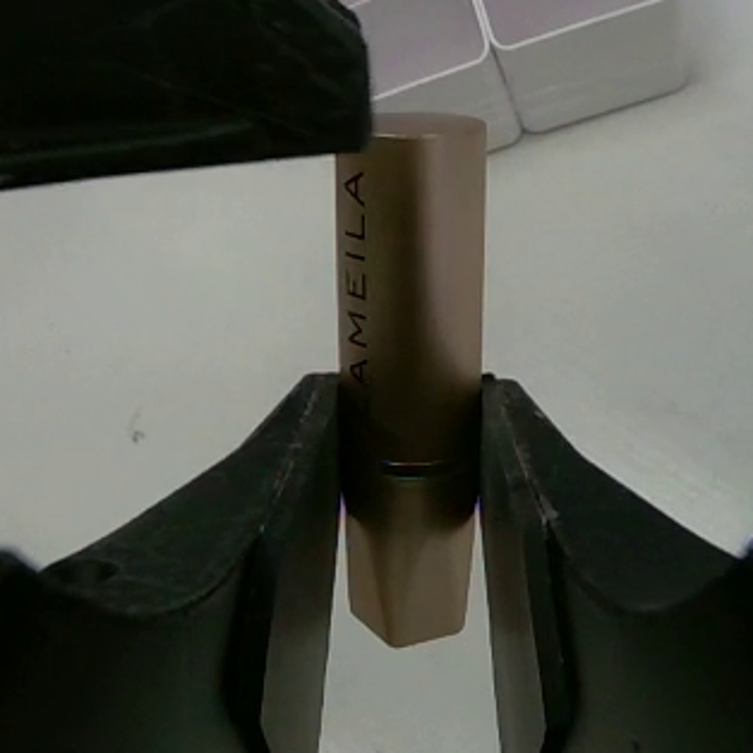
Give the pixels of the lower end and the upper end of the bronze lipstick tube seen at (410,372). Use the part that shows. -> (409,646) and (411,113)
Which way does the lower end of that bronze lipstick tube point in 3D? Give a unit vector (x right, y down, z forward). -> [0.01, 0.93, 0.38]
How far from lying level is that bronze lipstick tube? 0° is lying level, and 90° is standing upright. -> 44 degrees
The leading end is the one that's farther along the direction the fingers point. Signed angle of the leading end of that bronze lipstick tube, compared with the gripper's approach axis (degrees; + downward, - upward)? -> -56
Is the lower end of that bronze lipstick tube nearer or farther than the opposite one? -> farther
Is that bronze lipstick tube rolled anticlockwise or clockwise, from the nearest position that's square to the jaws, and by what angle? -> 1 degree clockwise
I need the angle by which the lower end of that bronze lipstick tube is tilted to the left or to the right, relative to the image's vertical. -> 0 degrees
